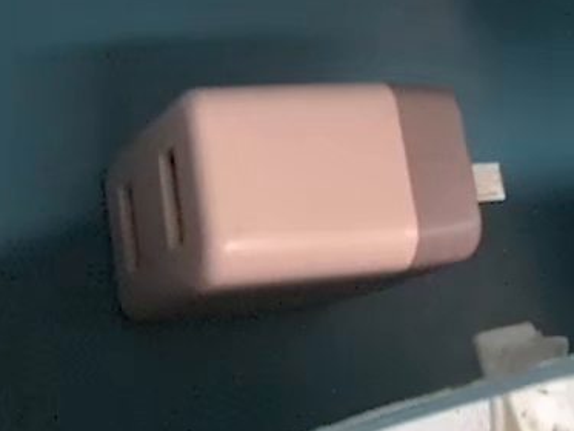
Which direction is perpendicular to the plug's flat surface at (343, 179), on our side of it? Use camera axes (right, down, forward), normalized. (0.35, -0.11, -0.93)
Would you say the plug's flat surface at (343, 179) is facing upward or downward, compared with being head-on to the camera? Upward
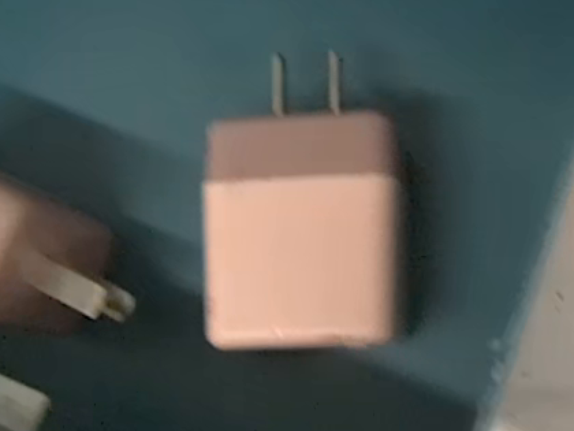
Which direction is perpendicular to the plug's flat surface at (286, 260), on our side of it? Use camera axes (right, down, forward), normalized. (-0.25, 0.01, -0.97)
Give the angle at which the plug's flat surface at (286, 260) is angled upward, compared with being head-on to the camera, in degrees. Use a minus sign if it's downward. -3
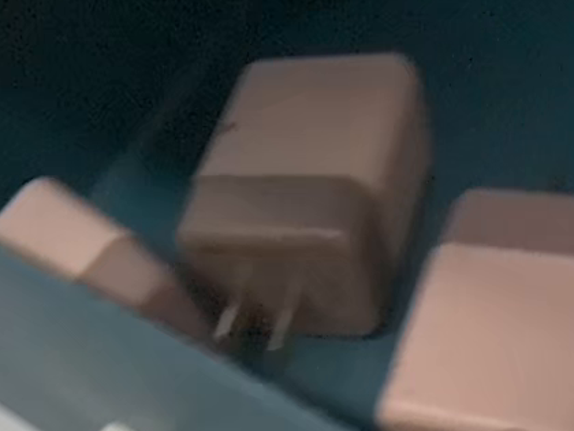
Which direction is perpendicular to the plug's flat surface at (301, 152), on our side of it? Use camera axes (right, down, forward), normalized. (-0.26, -0.71, -0.66)
